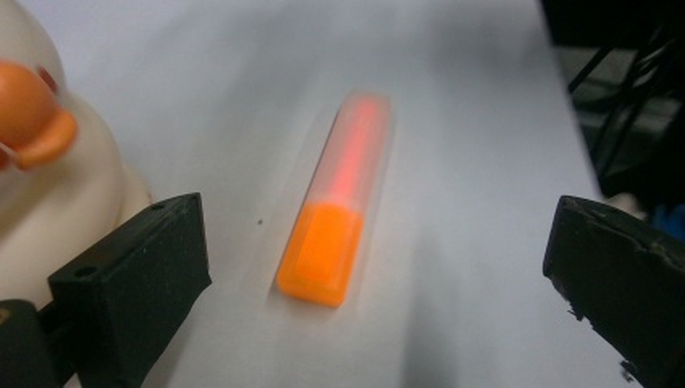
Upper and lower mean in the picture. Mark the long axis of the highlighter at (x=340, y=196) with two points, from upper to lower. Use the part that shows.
(x=373, y=93) and (x=307, y=300)
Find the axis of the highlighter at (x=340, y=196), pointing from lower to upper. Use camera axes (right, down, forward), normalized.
x=0.24, y=-0.76, z=0.60
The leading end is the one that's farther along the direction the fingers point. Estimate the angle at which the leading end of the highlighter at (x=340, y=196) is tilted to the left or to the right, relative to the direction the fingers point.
17° right
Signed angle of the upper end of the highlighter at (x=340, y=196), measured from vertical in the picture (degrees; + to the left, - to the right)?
-18
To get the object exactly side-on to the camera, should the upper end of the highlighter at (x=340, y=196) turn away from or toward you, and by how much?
Turn it 40° toward me
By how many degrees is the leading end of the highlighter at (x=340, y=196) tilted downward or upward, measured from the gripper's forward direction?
34° up
